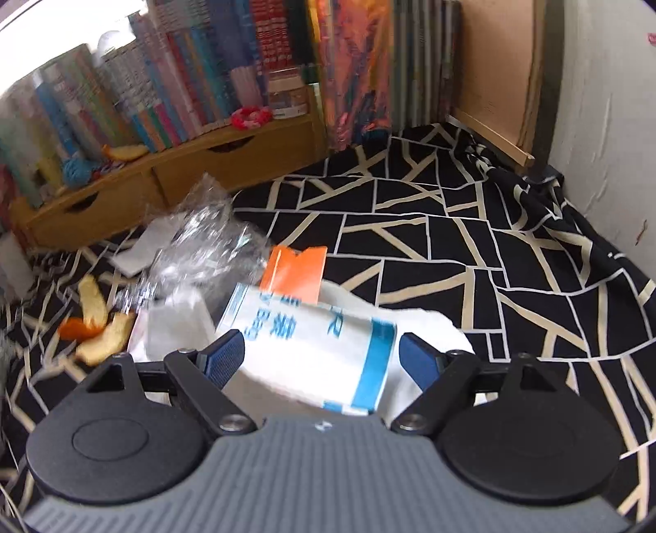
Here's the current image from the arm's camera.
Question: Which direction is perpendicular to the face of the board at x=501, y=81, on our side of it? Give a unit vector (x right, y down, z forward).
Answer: (-0.97, 0.22, -0.10)

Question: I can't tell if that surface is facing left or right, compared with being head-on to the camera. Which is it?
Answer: Left

